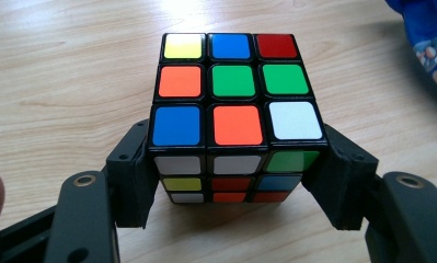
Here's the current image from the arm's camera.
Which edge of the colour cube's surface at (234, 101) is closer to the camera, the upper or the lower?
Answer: lower
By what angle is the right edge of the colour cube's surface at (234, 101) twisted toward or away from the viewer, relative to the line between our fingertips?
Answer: 0°
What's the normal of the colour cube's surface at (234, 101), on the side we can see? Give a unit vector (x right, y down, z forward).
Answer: [0.05, -0.49, -0.87]
